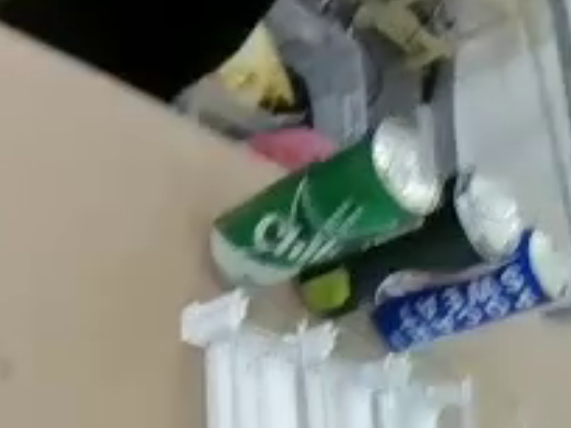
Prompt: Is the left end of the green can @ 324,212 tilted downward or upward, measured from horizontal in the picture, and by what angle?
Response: 26 degrees down.

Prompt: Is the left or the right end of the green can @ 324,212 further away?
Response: Left.

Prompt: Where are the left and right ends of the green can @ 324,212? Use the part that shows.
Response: 218,266 and 431,161

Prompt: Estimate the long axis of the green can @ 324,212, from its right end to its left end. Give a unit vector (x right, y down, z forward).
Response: x=-0.74, y=0.38, z=0.56

